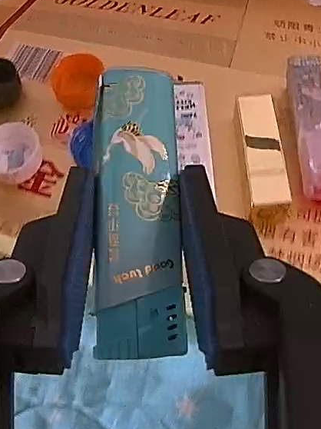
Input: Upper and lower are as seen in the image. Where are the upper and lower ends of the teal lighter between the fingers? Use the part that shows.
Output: [137, 68] and [136, 359]
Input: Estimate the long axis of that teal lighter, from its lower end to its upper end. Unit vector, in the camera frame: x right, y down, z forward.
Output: x=-0.02, y=-0.97, z=0.26
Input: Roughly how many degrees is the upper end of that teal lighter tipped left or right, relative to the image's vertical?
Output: 0°
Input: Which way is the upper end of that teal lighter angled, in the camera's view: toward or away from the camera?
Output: Away
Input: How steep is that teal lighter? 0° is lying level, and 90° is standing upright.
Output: 13°
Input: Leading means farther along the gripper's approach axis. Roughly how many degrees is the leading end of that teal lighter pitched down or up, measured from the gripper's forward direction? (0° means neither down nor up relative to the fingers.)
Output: Up by 41°
